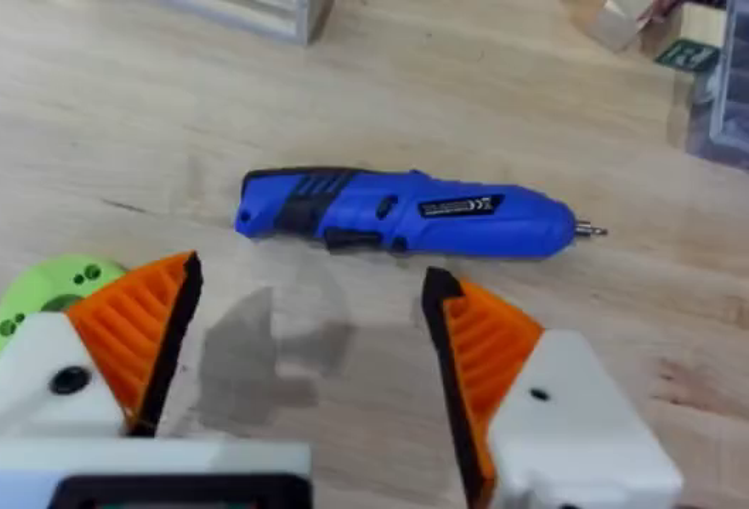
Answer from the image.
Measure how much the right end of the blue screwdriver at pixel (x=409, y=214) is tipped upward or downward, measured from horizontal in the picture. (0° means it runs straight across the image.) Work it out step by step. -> Ends: right (x=606, y=233); left (x=237, y=197)
Result: down by 5°
